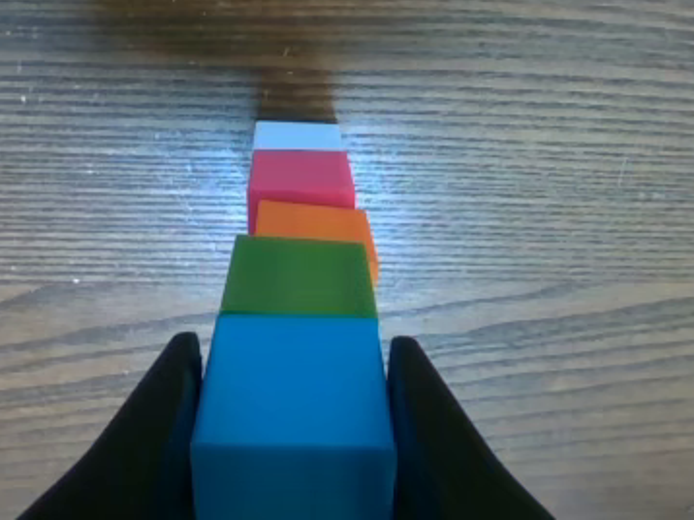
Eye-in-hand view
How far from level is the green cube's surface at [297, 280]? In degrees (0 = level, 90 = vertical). 84 degrees
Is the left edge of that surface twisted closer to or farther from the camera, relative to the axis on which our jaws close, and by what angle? farther by 1 degree
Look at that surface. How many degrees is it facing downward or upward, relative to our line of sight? up by 53 degrees
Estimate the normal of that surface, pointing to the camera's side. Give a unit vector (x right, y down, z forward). [0.04, -0.82, -0.58]
